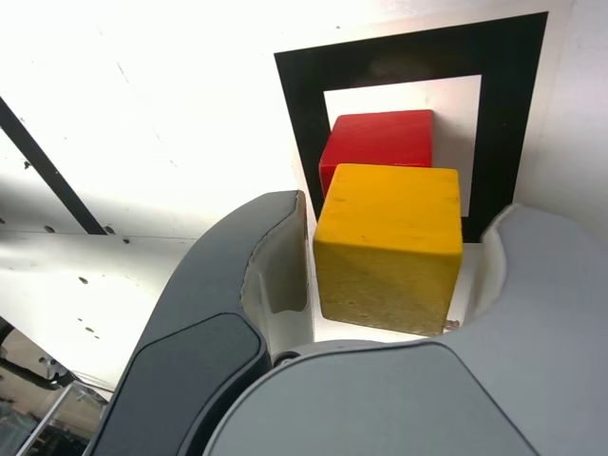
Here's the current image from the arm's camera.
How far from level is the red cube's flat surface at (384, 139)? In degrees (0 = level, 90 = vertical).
88°
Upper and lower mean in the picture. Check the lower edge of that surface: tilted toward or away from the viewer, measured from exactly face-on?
Toward
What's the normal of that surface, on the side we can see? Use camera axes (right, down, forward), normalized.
x=-0.20, y=-0.71, z=-0.68
